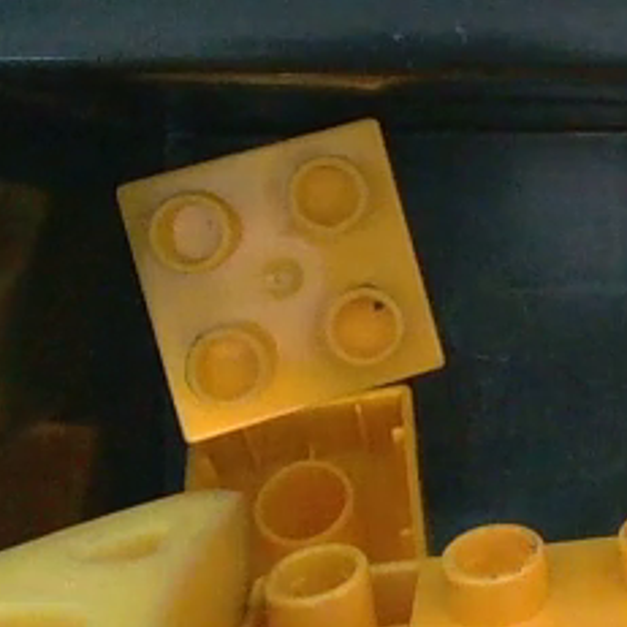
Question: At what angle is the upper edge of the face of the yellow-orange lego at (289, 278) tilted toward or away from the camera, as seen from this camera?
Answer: toward the camera by 4°

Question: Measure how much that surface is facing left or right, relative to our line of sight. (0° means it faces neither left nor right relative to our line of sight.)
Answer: left by 6°

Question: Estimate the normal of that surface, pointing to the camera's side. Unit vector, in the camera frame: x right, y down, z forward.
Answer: [-0.07, 0.11, -0.99]

